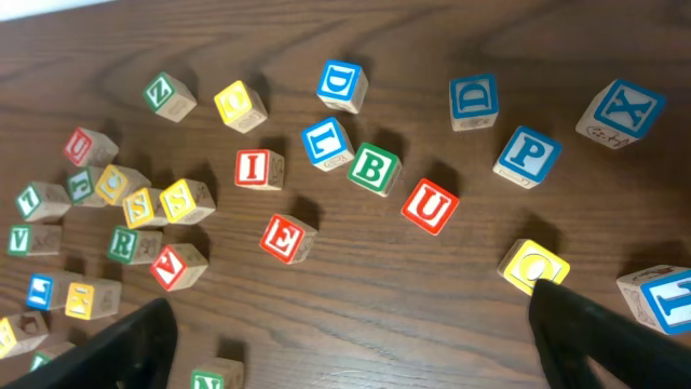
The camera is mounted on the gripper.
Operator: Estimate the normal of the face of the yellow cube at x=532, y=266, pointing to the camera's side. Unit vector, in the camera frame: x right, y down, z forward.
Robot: (-0.29, -0.11, -0.95)
